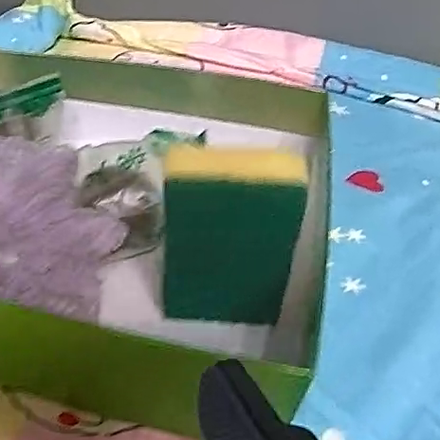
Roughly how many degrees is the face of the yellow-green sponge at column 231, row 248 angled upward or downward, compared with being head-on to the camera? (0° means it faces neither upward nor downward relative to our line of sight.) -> 42 degrees down
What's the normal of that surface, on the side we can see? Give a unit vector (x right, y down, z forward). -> x=-0.02, y=0.64, z=-0.77
